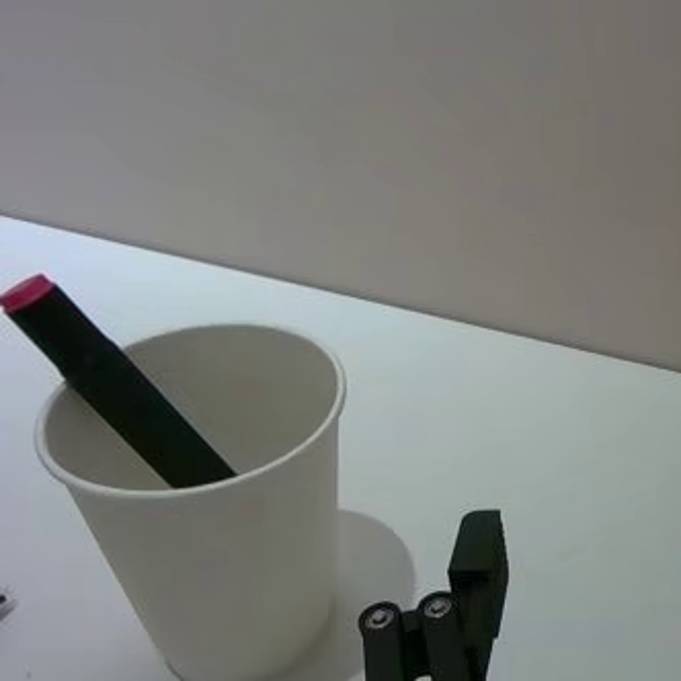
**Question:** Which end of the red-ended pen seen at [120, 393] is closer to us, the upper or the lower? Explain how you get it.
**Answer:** Ends: upper [17, 286]; lower [213, 492]
Axis, lower to upper (right, down, forward): (-0.54, -0.77, -0.34)
Result: upper

